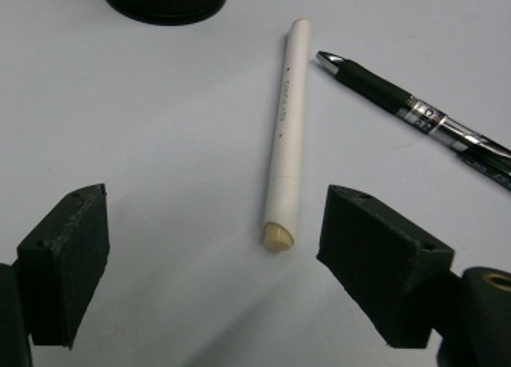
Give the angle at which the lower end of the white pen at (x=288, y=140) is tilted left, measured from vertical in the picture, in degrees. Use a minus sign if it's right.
6
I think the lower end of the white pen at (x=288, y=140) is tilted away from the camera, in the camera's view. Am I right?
No.
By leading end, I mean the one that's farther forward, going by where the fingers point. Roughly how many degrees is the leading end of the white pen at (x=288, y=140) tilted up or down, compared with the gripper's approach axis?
Up by 41°.
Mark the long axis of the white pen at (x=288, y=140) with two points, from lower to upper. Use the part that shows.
(x=277, y=250) and (x=300, y=19)
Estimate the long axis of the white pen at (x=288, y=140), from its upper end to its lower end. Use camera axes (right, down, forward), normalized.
x=-0.13, y=0.83, z=-0.54
